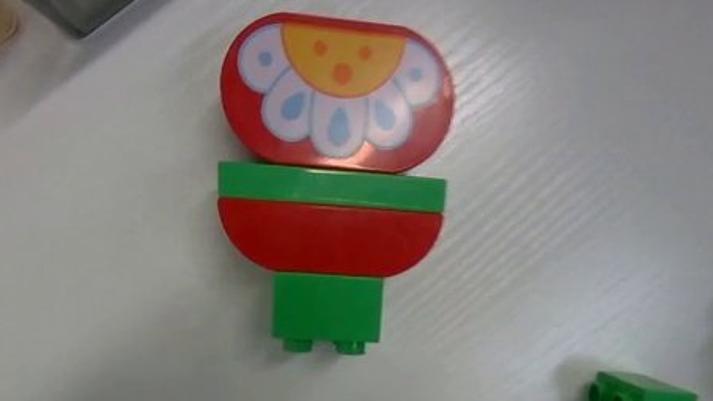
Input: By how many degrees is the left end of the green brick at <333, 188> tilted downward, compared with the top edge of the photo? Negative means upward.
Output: -5
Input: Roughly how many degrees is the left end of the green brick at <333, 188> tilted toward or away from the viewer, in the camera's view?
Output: 3° toward
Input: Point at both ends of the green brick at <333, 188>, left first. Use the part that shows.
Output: <219, 178> and <445, 198>
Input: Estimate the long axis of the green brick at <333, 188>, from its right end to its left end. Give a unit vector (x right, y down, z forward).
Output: (-0.99, -0.08, -0.09)
